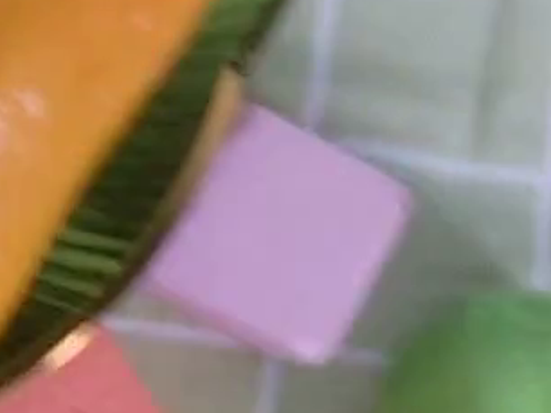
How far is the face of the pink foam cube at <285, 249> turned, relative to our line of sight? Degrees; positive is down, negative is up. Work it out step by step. Normal (right, down, forward): [0.26, -0.05, -0.97]
Result: -1
